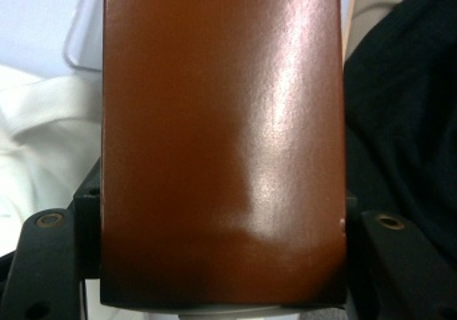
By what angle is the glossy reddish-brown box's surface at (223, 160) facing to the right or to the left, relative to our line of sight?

To the right by 7 degrees

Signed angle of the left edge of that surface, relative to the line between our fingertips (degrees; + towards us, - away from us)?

-3

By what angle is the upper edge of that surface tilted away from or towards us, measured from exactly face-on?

Away from us by 2 degrees

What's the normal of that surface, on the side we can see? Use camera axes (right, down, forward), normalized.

x=0.13, y=-0.03, z=-0.99

